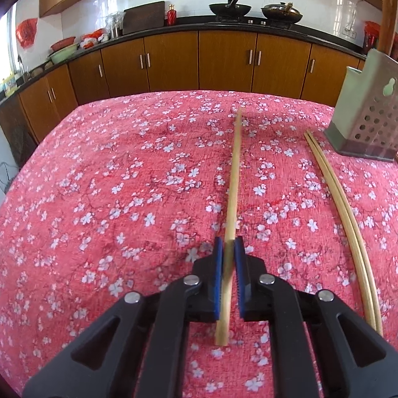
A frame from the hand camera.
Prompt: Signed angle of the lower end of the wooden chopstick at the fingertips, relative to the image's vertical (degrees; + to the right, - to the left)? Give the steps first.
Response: Ends: lower (222, 345); upper (239, 107)
Result: -4

